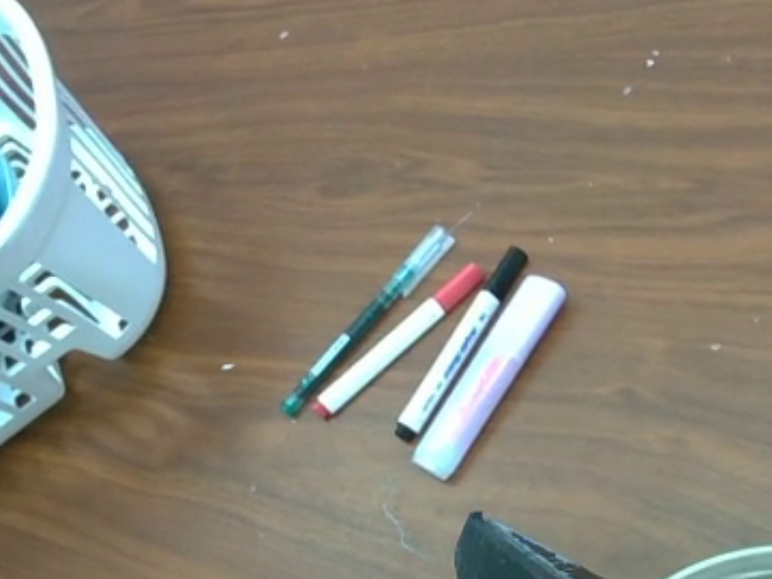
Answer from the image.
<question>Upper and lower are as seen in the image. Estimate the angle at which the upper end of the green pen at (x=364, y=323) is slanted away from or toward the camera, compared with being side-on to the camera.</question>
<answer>8 degrees away.</answer>
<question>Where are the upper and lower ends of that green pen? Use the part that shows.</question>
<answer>(x=449, y=230) and (x=283, y=410)</answer>
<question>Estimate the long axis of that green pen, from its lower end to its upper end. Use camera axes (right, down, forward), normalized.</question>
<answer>x=0.67, y=-0.73, z=0.17</answer>
